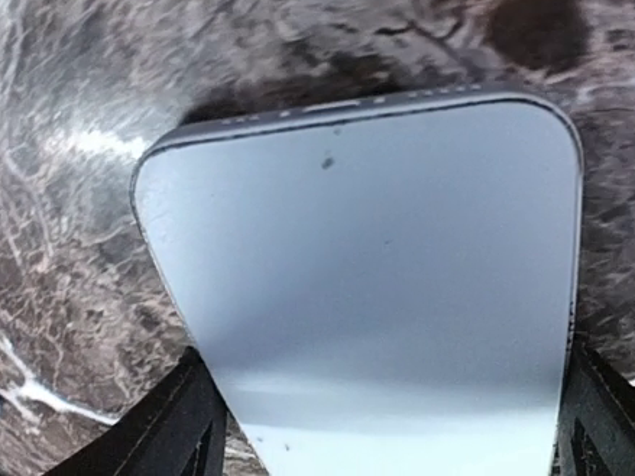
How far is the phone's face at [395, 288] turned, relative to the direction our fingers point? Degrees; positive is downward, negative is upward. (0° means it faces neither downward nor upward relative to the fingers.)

-6

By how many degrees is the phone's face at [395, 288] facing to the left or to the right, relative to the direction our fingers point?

1° to the left

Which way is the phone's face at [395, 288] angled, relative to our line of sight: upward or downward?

downward

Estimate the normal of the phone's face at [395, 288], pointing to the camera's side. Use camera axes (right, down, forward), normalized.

(-0.15, 0.54, -0.83)

